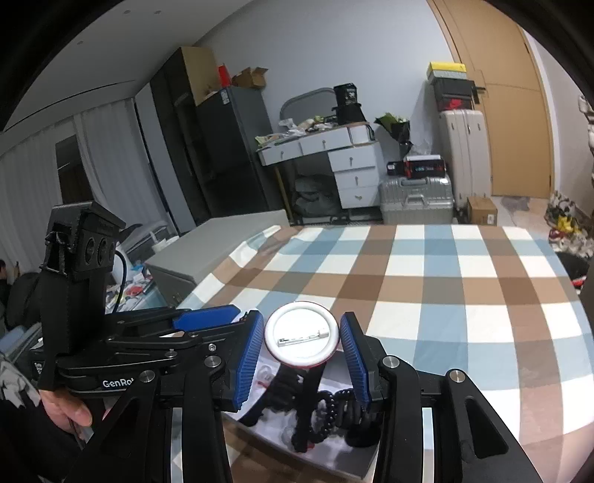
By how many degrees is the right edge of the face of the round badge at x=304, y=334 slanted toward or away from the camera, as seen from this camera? toward the camera by 1°
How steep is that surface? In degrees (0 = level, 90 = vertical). 28°
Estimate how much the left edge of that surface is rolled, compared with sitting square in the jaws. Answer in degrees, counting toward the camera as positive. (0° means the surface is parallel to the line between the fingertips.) -2
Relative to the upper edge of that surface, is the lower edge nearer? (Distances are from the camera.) yes
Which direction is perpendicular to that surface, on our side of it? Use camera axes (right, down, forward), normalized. x=-0.05, y=-0.66, z=-0.75
